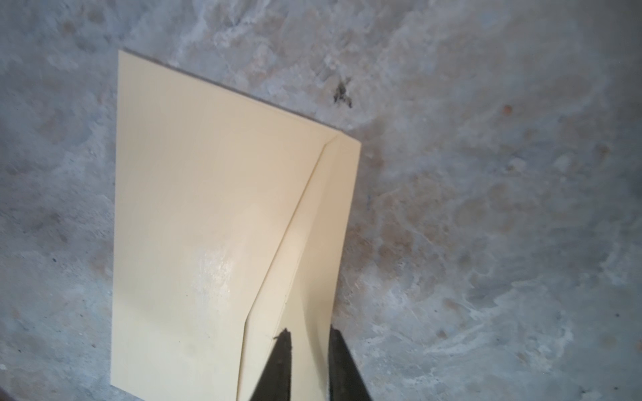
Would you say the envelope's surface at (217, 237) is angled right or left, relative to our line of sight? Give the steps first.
Normal (right, down, forward): [-0.12, 0.23, -0.97]
Result: left
